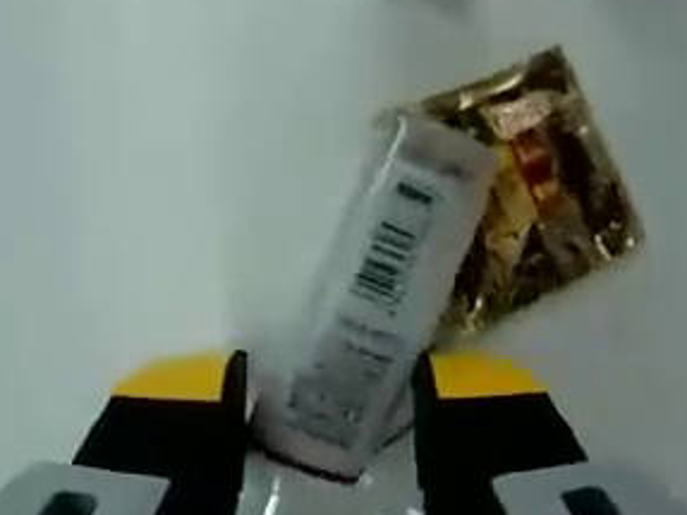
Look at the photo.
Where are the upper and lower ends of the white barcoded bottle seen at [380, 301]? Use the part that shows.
[452, 129] and [299, 468]
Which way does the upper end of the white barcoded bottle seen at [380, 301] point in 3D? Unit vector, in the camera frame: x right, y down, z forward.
[0.40, -0.92, -0.05]
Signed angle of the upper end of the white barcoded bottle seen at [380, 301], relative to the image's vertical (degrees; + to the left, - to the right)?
-24
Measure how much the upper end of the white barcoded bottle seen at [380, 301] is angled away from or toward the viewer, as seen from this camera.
7 deg toward the viewer
